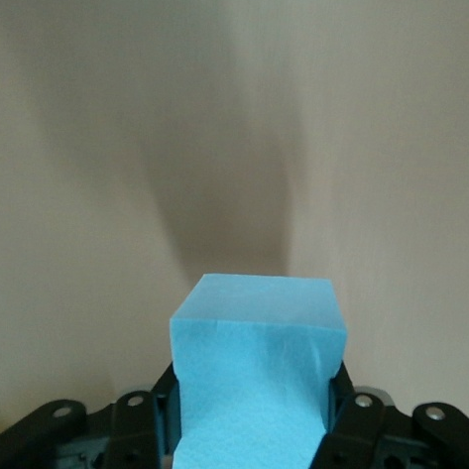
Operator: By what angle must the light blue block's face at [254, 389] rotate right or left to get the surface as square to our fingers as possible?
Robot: 0°
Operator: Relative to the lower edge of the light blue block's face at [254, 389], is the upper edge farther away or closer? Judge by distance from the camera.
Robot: closer
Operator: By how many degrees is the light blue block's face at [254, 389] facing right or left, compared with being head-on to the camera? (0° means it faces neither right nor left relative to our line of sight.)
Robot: left by 4°
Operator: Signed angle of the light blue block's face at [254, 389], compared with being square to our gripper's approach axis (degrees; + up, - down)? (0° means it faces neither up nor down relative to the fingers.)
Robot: -7
